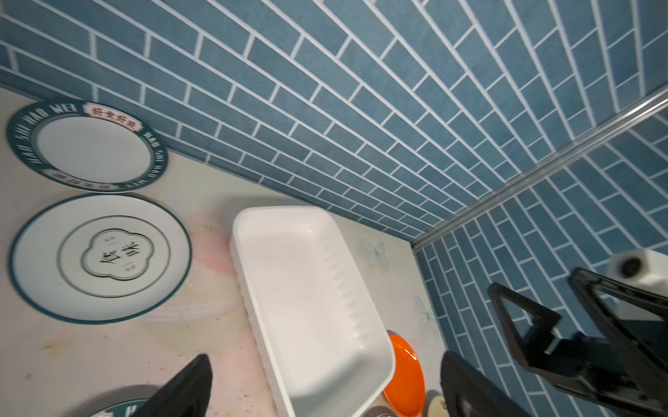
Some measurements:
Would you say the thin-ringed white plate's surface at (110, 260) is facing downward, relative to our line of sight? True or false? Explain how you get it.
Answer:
Normal (right, down, forward): x=0.60, y=-0.55, z=-0.57
Result: false
